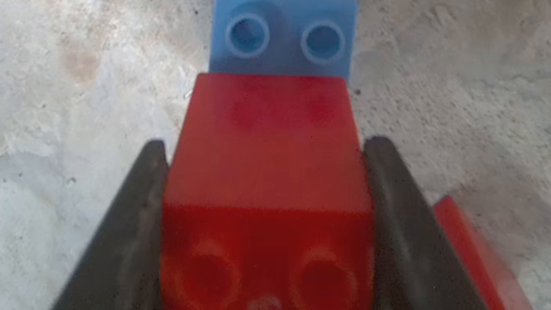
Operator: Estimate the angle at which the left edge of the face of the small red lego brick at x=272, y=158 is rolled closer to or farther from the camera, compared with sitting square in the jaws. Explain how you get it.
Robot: Normal (right, down, forward): x=0.06, y=-0.84, z=-0.54
Line between the fingertips: x=1.00, y=0.01, z=0.01
Result: Closer to the camera by 3 degrees.
